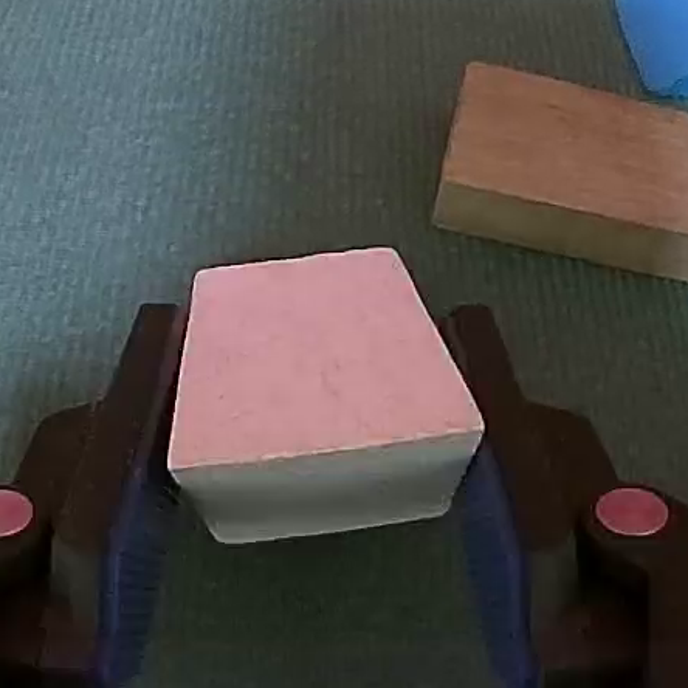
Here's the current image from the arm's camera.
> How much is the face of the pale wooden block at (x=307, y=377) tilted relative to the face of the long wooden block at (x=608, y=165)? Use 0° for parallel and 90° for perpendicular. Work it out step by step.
Normal (right, down, forward): (-0.05, -0.84, -0.55)
Other normal: (0.09, -0.44, -0.89)
Result: 32 degrees.
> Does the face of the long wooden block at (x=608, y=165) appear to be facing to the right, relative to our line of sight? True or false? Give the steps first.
Normal (right, down, forward): (0.09, -0.44, -0.89)
Result: True.
